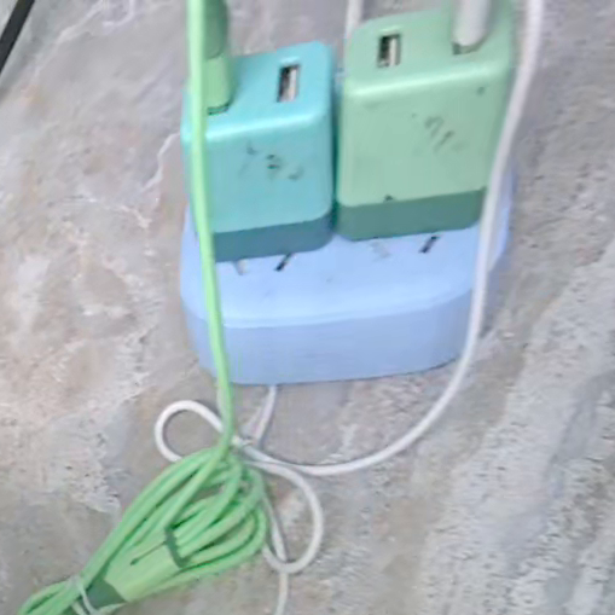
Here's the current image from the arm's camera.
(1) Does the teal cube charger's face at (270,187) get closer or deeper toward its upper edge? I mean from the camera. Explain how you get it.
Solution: Normal (right, down, forward): (-0.01, 0.74, -0.68)
Result: closer
